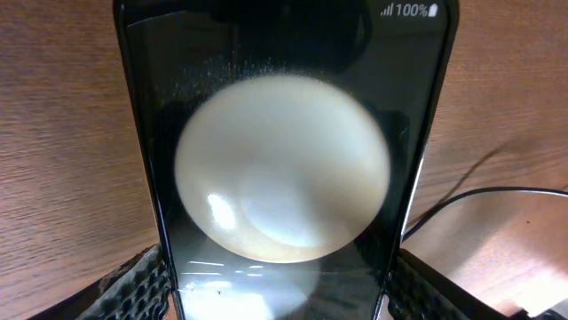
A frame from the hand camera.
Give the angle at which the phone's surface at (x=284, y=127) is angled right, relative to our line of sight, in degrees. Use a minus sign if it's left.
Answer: 0
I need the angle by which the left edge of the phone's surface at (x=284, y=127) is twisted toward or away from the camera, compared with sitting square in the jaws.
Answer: 0°.
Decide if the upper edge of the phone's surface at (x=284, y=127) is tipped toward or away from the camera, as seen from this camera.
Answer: Toward.
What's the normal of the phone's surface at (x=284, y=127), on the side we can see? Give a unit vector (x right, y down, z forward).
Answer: [0.00, 0.38, -0.92]
